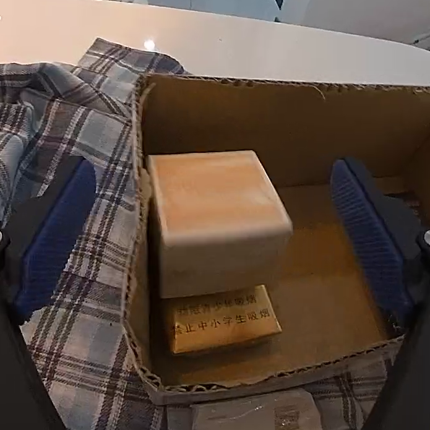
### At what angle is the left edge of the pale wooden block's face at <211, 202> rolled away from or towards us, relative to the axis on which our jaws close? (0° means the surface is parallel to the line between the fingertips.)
Towards by 3°.

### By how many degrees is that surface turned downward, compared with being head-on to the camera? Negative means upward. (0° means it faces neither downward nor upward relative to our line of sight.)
-37

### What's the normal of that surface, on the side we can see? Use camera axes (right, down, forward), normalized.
(0.07, -0.57, -0.82)

